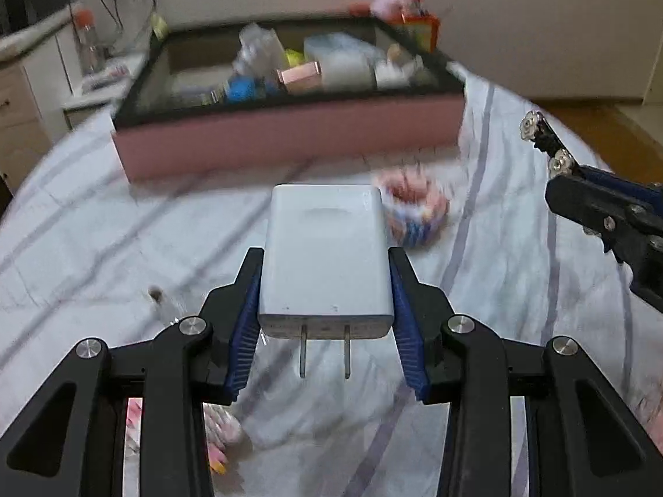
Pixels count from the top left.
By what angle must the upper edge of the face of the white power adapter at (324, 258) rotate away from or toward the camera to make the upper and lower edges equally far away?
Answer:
Turn it 31° toward the camera
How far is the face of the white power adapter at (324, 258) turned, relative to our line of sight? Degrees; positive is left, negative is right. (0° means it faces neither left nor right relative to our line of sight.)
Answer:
0
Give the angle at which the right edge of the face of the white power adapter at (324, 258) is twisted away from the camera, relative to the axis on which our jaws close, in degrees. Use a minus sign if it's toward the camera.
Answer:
-1
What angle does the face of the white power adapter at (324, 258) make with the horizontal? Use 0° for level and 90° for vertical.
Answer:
8°
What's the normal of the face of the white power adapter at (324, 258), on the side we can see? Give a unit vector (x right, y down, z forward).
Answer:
x=0.02, y=-0.53, z=-0.85
